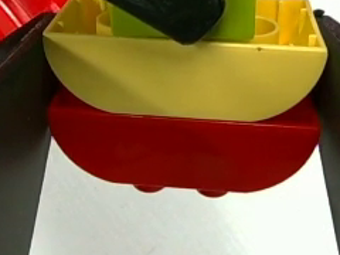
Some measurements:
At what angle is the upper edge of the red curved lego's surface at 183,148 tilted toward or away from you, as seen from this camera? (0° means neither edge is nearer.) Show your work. Normal (right, down, forward): x=-0.09, y=0.60, z=-0.79
Result: Toward by 39 degrees.
